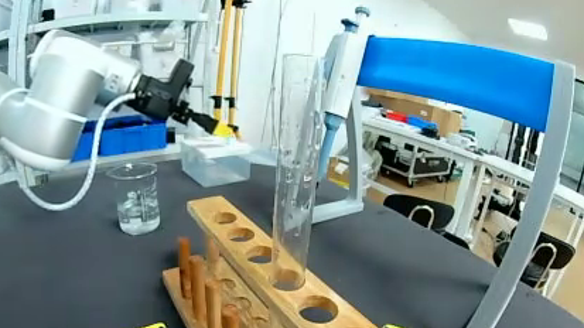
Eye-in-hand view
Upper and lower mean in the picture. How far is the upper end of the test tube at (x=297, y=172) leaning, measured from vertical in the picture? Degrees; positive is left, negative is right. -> -5
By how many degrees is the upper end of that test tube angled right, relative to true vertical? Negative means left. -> -1
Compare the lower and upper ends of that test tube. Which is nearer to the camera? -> The upper end
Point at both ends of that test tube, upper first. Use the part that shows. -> (x=305, y=55) and (x=286, y=289)
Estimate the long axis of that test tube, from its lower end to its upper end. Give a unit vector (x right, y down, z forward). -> x=0.07, y=-0.97, z=-0.24
